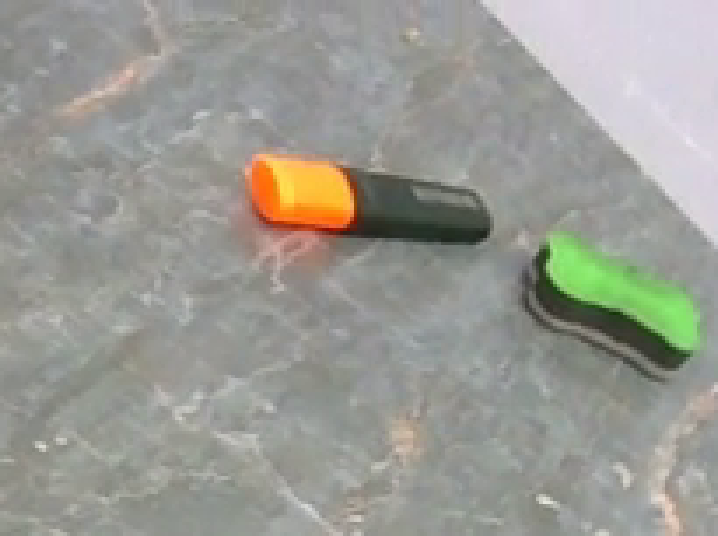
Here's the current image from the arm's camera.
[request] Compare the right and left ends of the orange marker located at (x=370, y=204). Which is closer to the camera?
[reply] the left end
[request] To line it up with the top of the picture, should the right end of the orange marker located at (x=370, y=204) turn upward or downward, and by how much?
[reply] turn it 8° upward
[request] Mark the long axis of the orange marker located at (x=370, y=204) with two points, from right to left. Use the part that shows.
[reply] (x=492, y=221) and (x=247, y=187)
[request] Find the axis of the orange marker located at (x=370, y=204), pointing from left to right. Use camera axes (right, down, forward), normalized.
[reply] (0.80, 0.09, 0.59)
